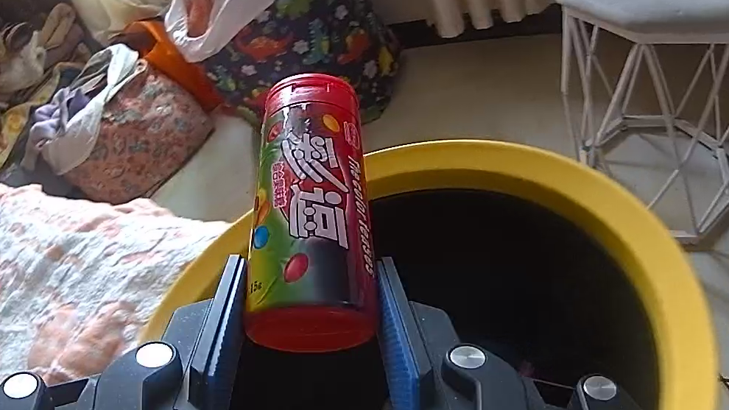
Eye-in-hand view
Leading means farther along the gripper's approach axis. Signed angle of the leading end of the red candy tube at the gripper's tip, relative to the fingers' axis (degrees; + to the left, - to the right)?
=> 1
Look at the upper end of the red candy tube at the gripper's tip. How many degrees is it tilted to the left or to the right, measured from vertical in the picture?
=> 1 degree left
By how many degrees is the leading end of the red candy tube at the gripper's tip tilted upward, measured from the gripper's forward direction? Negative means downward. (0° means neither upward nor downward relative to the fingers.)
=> 32
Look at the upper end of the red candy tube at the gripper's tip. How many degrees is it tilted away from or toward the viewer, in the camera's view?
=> 41 degrees away
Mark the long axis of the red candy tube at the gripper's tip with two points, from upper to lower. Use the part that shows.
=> column 309, row 73 and column 313, row 353
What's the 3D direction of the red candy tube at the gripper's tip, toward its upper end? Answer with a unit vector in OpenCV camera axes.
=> x=-0.09, y=-0.79, z=0.60
